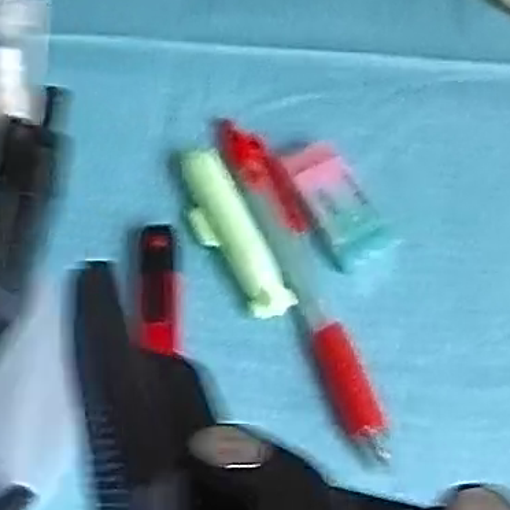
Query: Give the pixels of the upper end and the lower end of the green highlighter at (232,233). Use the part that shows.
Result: (183,147) and (279,319)
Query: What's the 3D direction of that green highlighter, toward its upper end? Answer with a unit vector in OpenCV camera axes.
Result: (-0.46, -0.79, 0.40)
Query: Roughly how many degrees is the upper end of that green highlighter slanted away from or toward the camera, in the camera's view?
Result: Away by 26°.
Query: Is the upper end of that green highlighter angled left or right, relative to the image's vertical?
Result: Left.
